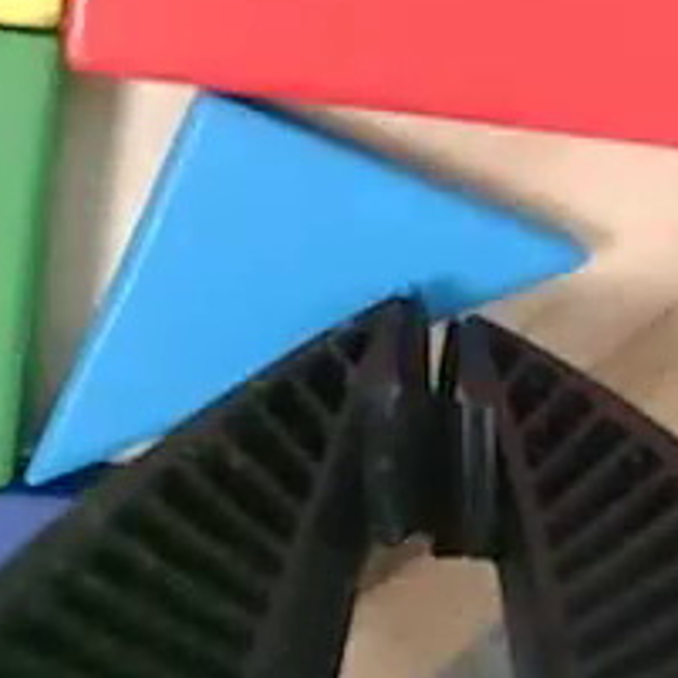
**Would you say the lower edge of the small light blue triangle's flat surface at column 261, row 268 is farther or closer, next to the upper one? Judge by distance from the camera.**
Farther

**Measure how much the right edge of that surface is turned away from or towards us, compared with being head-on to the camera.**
5 degrees away

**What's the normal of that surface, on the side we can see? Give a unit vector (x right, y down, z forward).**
(0.13, 0.37, -0.92)

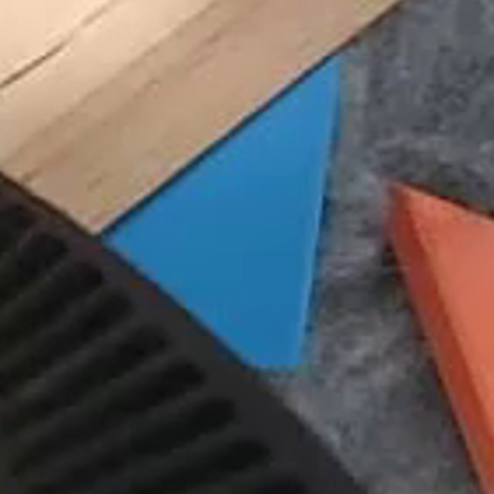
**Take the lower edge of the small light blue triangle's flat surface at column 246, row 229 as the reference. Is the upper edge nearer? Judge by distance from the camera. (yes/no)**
Yes

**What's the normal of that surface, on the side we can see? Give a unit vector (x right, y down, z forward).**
(0.38, 0.15, -0.91)

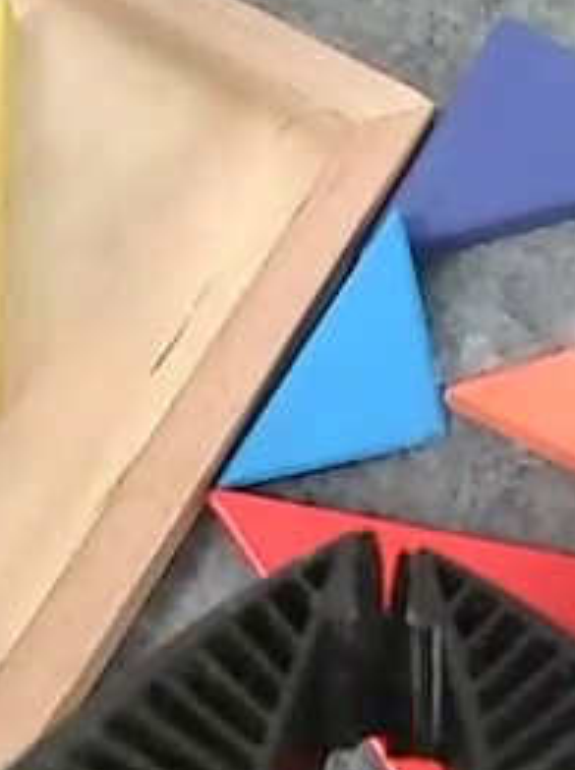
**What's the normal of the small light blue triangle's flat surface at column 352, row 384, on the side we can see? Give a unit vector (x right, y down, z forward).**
(-0.04, -0.09, -1.00)

